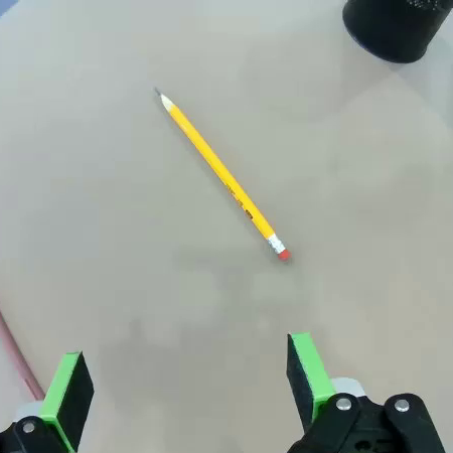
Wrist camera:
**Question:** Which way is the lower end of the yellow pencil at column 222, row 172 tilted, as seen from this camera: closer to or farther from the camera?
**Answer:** closer

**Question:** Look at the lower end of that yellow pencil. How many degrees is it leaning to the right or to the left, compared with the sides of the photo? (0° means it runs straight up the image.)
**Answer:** 38 degrees right

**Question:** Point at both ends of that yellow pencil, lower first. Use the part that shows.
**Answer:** column 286, row 259 and column 154, row 88

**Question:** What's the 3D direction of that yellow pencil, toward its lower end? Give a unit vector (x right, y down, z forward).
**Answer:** (0.58, 0.80, -0.16)

